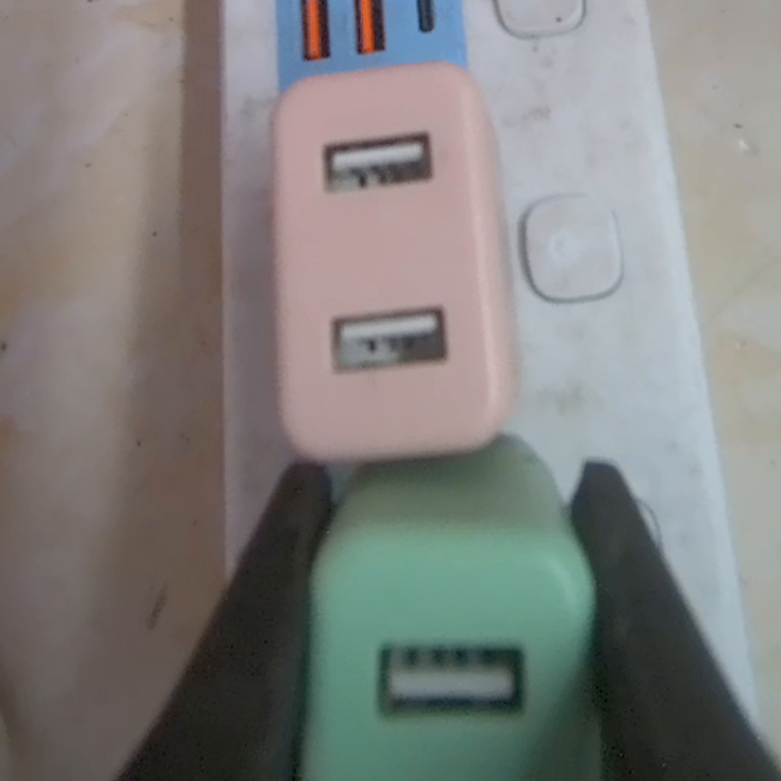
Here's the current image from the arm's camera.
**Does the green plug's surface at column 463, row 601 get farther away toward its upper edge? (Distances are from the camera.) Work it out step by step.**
Normal (right, down, forward): (-0.08, 0.20, -0.98)
Result: No.

